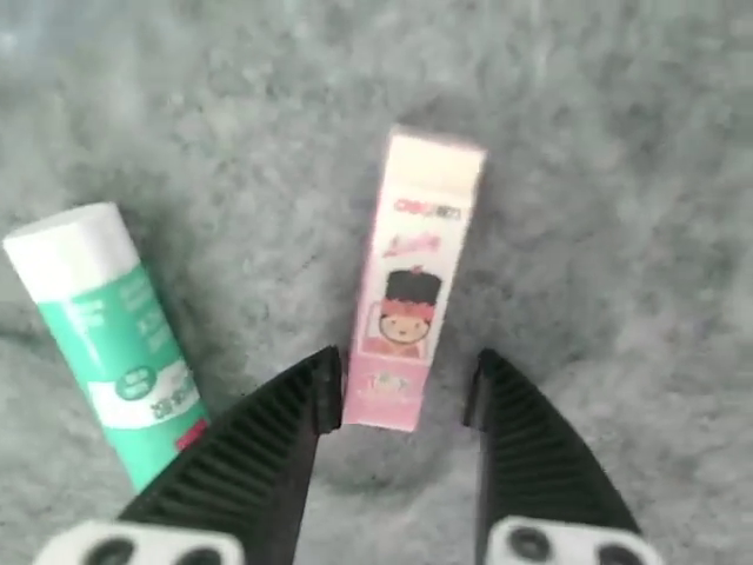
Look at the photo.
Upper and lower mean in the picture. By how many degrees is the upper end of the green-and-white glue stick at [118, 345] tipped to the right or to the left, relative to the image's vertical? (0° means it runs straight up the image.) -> Left by 26°.
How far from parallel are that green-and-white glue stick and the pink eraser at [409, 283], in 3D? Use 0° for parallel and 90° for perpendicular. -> 25°.
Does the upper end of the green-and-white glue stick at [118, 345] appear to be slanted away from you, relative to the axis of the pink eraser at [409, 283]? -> Yes.
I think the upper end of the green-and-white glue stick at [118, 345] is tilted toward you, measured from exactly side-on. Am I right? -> Yes.
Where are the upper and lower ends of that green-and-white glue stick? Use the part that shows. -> [54, 214] and [178, 469]
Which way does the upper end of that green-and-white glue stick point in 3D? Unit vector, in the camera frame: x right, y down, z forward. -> (-0.25, -0.91, -0.34)
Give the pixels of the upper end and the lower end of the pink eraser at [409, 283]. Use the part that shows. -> [439, 135] and [380, 431]
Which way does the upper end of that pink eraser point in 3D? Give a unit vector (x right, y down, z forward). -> (0.13, -0.83, -0.53)
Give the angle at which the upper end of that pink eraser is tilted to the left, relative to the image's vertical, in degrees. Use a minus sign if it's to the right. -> -11
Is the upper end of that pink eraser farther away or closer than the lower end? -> Closer.
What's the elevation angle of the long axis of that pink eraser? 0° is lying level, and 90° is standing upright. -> 9°.
